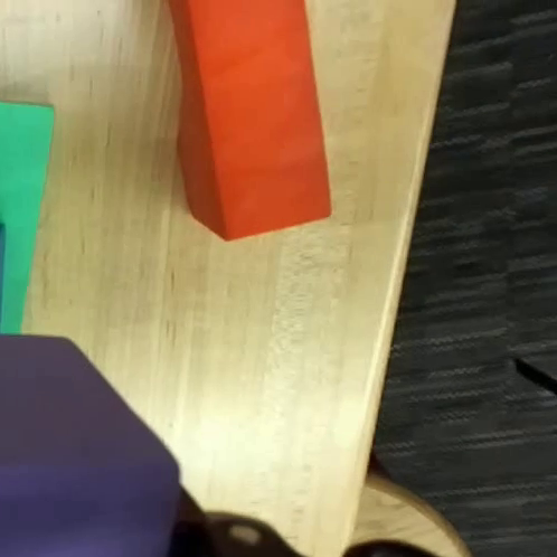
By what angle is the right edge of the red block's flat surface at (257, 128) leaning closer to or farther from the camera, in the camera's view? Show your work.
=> Normal (right, down, forward): x=0.25, y=0.19, z=-0.95
Result: farther by 13°
